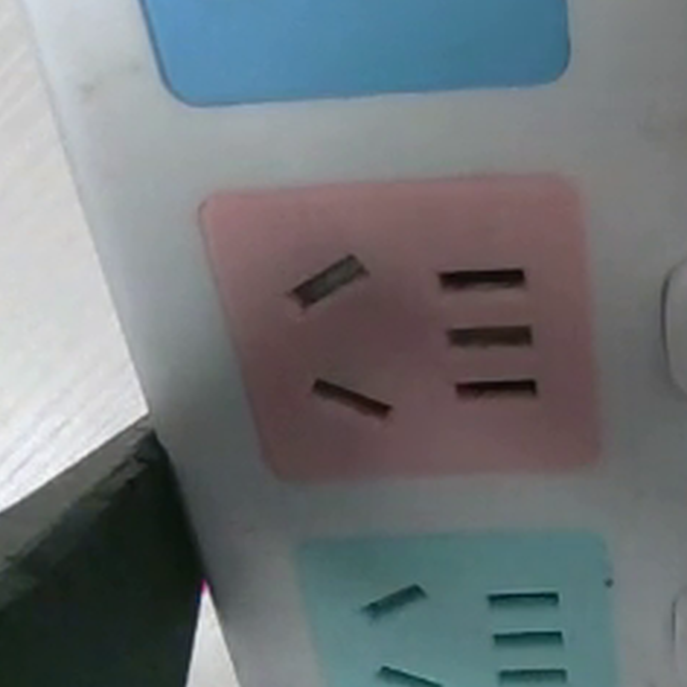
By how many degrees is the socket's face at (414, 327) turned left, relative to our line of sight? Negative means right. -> 10
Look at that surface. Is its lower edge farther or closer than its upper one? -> farther
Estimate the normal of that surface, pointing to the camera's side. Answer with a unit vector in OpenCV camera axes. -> x=-0.18, y=0.56, z=-0.81
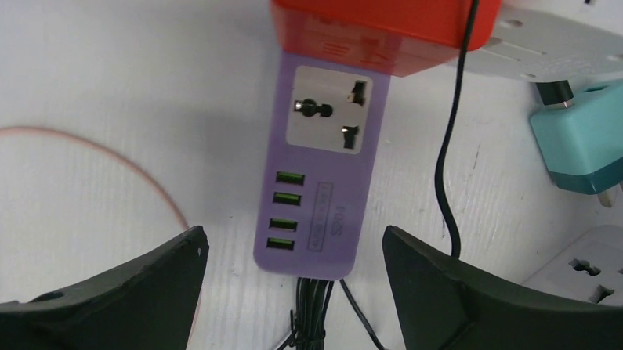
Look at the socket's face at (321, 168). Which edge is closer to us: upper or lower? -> upper
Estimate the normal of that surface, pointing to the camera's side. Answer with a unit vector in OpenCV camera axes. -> x=0.08, y=0.17, z=-0.98
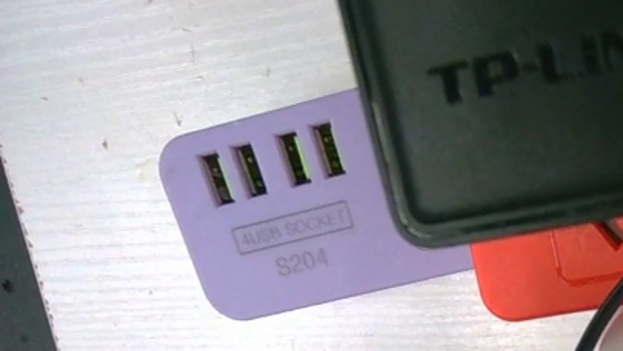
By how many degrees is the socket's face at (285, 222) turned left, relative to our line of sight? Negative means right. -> 33
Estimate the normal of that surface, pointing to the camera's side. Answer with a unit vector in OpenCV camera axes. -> x=-0.52, y=0.05, z=-0.85
